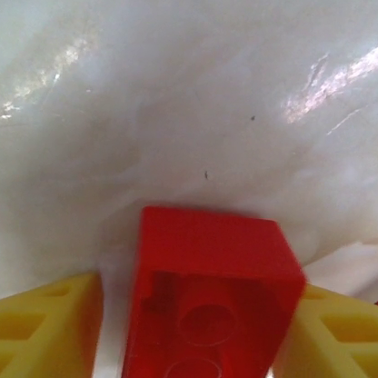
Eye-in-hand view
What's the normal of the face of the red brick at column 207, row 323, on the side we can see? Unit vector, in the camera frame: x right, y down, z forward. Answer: (0.04, 0.51, -0.86)
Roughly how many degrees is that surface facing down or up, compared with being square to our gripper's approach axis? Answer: down by 1°
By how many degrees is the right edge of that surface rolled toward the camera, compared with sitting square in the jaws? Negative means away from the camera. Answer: -2
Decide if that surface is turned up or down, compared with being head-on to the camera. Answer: down
